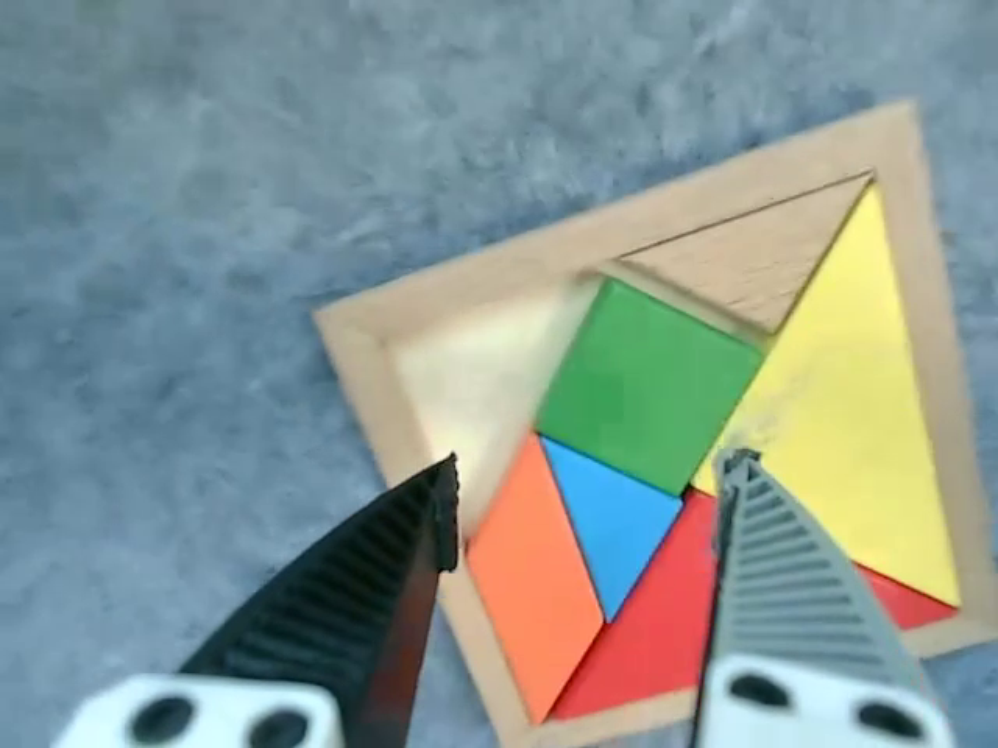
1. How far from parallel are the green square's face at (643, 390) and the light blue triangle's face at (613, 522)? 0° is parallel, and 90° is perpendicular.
2 degrees
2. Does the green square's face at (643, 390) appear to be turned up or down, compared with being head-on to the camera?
down
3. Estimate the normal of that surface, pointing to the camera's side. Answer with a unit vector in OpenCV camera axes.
(-0.07, 0.31, -0.95)
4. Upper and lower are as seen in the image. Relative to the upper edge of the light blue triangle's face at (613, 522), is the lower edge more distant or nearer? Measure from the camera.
more distant
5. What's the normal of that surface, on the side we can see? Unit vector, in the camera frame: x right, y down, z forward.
(-0.08, 0.28, -0.96)
